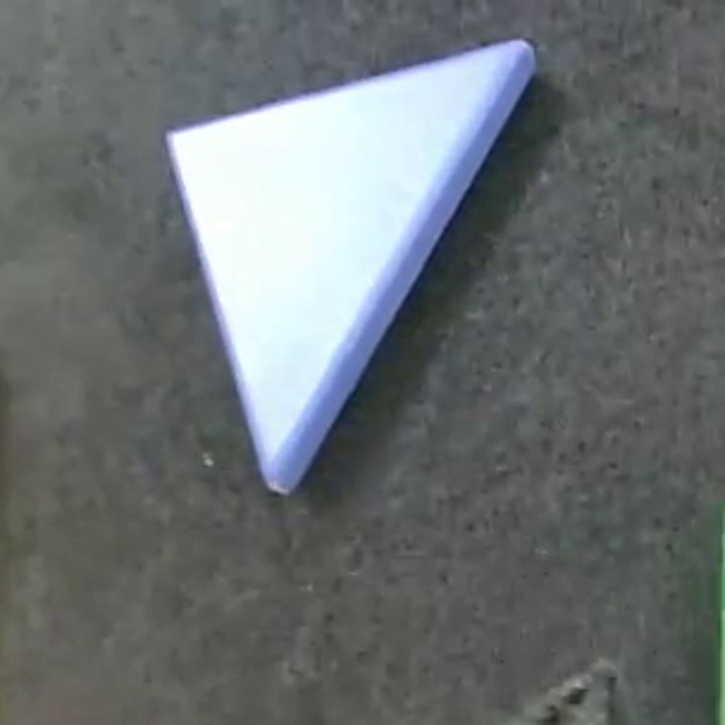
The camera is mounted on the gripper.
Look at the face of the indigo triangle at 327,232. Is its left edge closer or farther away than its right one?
farther away

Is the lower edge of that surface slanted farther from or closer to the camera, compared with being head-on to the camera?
closer to the camera

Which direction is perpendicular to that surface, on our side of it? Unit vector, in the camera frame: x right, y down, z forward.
x=-0.25, y=-0.18, z=-0.95

